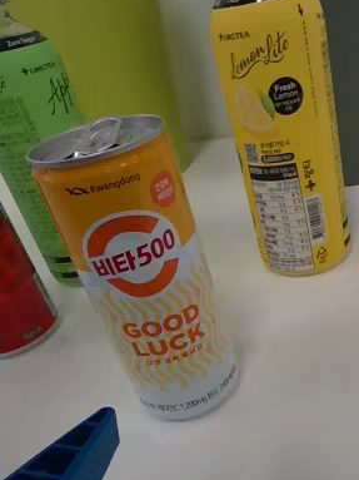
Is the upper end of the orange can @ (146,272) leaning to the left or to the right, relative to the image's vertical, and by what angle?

Left by 20°

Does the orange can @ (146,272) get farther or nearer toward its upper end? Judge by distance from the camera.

Nearer

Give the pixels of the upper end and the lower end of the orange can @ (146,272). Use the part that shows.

(92,121) and (198,414)

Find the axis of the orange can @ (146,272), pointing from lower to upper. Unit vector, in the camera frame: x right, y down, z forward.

[-0.25, -0.87, -0.43]

